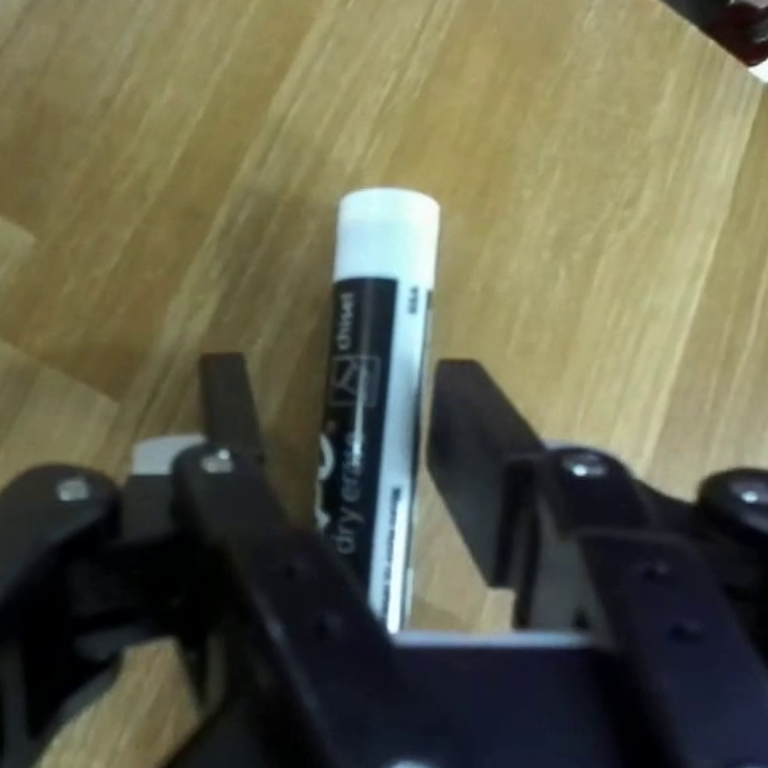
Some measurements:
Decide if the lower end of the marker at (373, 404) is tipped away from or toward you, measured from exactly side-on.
Toward.
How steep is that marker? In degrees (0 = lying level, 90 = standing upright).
2°.
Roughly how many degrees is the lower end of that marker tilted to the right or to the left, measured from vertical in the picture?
3° left.
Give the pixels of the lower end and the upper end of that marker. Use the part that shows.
(363, 628) and (383, 189)
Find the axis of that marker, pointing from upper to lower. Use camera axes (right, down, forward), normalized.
(-0.05, 0.98, -0.17)
